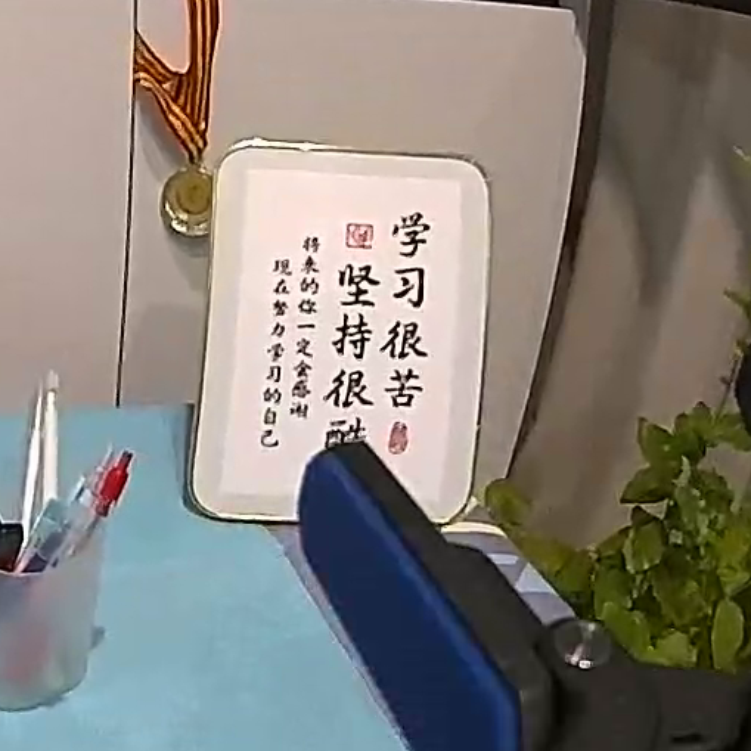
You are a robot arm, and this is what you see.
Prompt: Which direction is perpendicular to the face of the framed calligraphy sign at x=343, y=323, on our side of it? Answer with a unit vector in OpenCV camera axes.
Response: x=0.24, y=0.04, z=-0.97

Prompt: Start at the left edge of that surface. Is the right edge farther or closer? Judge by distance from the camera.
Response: farther

